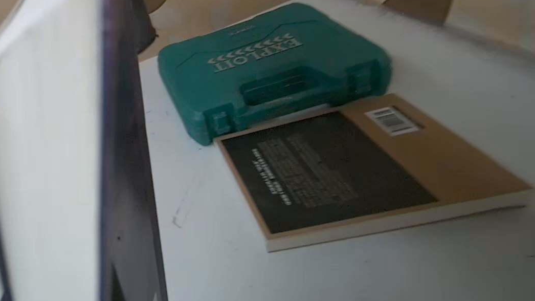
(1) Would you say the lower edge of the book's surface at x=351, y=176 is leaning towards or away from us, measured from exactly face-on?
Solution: Towards.
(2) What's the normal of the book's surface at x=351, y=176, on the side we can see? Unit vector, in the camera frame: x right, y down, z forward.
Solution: x=-0.05, y=-0.73, z=-0.68
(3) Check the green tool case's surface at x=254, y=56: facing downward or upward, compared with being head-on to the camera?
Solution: Up.
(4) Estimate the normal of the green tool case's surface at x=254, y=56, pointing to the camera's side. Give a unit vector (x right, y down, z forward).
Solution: x=-0.02, y=-0.68, z=-0.74
